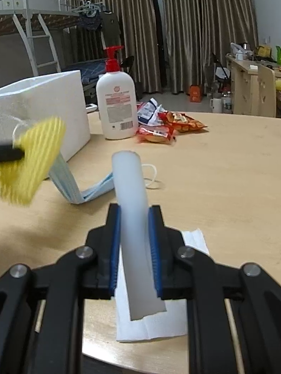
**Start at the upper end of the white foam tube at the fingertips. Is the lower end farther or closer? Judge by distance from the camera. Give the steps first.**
Ends: lower (144, 319); upper (127, 150)
Axis, upper to lower (right, down, forward): x=0.11, y=0.85, z=-0.52
Result: Closer

